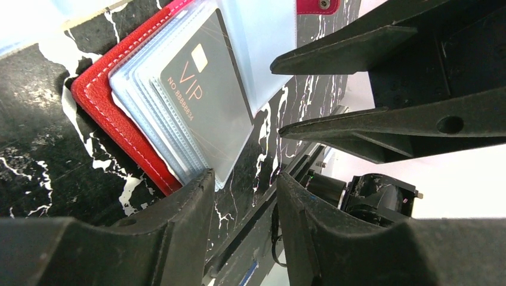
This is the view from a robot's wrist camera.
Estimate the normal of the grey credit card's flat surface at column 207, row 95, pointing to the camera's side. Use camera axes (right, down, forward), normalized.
x=0.90, y=0.19, z=-0.39
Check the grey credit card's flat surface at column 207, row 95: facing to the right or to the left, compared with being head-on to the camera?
right
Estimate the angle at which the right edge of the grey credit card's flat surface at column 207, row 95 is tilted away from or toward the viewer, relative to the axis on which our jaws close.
away by 63°
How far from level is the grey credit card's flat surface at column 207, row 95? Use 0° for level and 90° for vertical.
4°
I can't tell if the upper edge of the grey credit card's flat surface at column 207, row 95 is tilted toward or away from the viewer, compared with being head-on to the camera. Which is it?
toward
